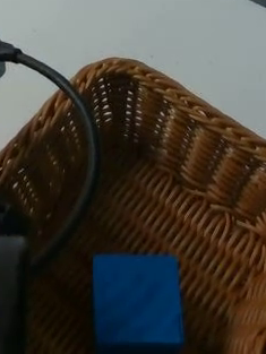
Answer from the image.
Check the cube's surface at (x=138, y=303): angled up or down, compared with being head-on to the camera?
up
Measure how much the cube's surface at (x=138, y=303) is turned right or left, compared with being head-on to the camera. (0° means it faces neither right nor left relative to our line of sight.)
right by 4°
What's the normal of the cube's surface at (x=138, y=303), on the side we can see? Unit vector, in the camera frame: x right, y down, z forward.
x=0.06, y=-0.41, z=-0.91
